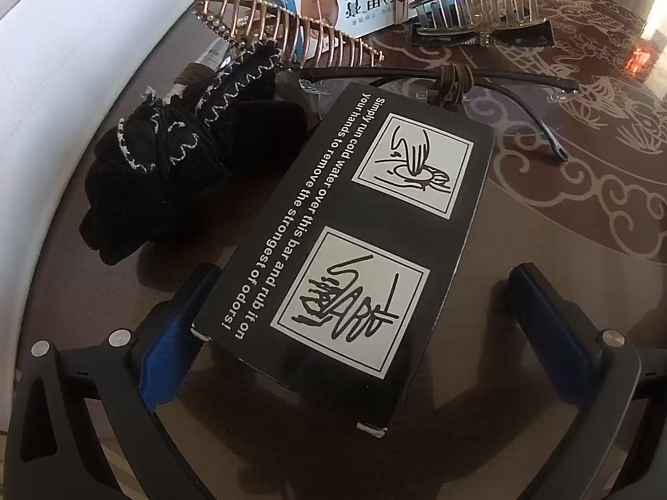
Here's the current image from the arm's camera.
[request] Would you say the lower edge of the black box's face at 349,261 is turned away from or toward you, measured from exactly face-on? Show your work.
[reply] Normal (right, down, forward): (-0.07, -0.33, -0.94)
Result: toward
